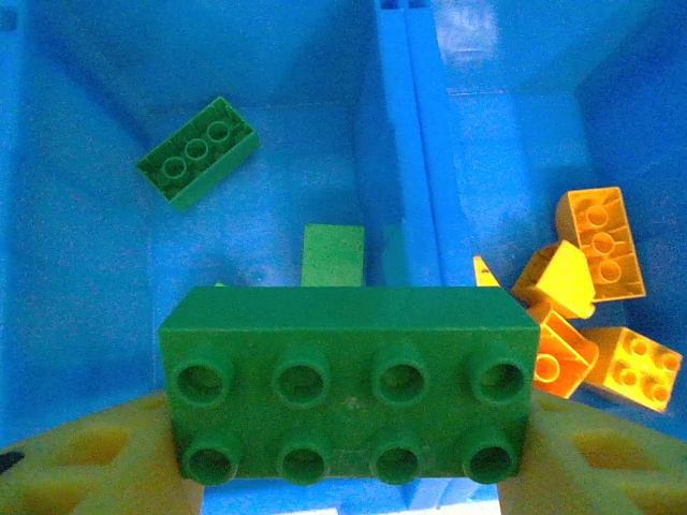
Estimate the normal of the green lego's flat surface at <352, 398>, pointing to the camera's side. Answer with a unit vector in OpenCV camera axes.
x=0.02, y=0.33, z=-0.95
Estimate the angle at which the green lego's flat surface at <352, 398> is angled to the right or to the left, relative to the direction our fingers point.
2° to the right
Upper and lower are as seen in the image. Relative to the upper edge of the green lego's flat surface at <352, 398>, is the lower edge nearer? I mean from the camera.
No
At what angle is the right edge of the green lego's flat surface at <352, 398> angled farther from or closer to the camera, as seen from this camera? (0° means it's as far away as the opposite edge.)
3° farther from the camera
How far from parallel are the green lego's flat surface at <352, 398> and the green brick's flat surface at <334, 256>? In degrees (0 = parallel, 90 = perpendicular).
29°
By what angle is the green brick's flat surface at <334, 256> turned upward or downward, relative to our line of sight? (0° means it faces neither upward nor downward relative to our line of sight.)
10° upward
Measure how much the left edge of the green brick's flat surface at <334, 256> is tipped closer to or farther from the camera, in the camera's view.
1° farther from the camera
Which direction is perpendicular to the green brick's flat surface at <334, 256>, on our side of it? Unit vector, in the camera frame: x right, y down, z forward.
x=0.00, y=-0.18, z=-0.98
